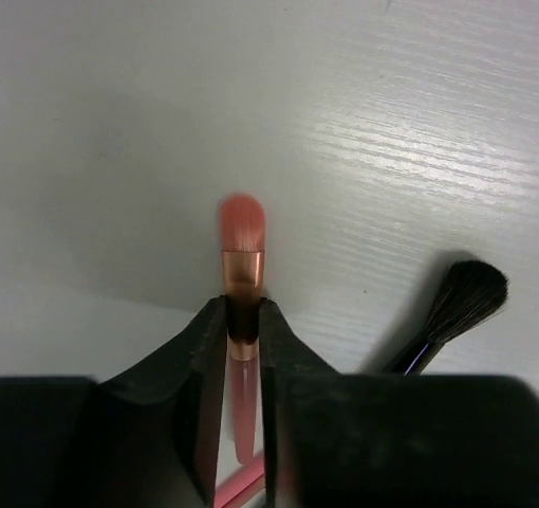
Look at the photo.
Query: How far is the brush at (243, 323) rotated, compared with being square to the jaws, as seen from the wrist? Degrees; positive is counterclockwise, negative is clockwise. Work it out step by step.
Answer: Ends: upper (243, 195); lower (244, 464)
Axis, lower to upper (right, down, forward): (0.02, -0.91, -0.41)
Fingers: (-0.02, -0.76, 0.65)
Result: -1
